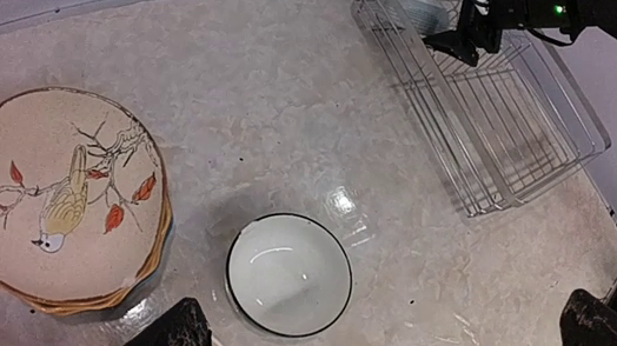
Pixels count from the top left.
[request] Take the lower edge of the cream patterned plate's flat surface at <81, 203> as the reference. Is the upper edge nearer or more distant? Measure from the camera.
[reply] More distant.
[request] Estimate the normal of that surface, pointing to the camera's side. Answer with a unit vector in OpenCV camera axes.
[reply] (0.42, -0.45, -0.79)
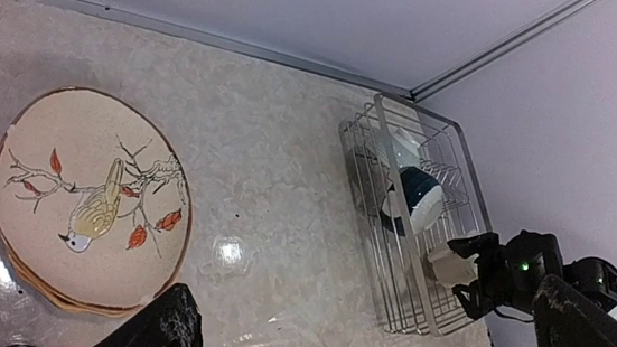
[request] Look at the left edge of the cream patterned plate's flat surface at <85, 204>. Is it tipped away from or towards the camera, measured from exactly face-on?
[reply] Towards the camera.
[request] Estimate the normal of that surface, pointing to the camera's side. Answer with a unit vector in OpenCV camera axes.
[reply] (0.77, -0.34, -0.54)
